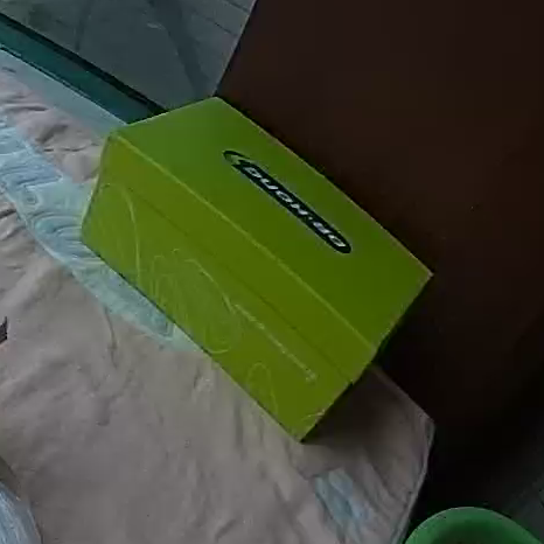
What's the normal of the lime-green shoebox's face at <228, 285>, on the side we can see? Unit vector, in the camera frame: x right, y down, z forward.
(-0.45, 0.32, -0.84)

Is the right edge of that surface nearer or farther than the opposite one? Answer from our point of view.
Nearer.

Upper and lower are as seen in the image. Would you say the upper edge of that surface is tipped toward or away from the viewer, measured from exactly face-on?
Toward the viewer.

